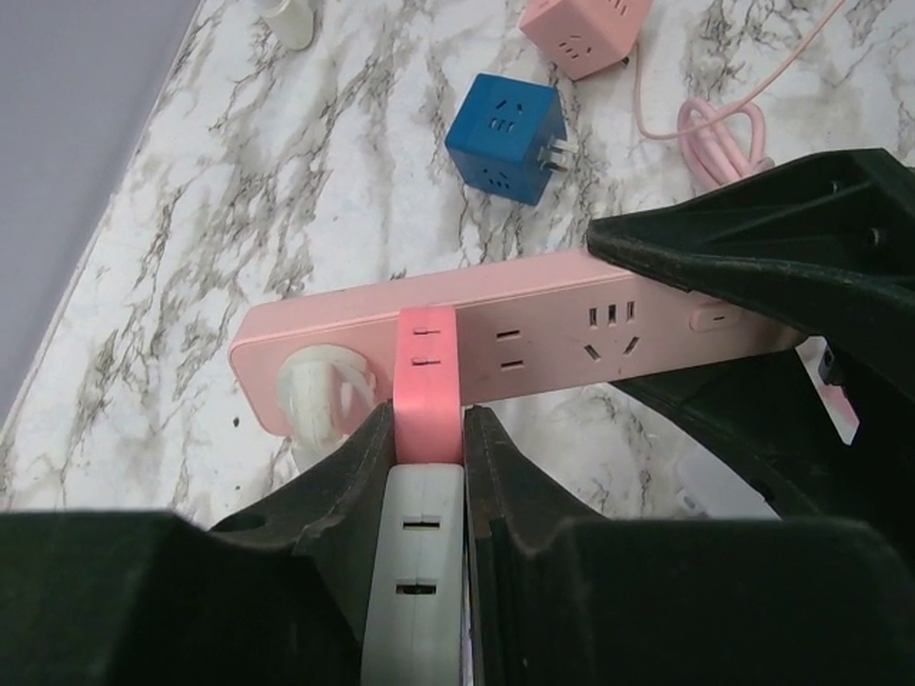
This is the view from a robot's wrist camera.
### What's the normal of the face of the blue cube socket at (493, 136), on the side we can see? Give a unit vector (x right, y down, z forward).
[-0.29, -0.24, -0.93]

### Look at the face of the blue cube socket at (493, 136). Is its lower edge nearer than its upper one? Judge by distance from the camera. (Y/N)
Y

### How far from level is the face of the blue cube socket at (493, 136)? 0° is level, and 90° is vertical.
1 degree

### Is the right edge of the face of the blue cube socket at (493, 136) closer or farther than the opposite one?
closer

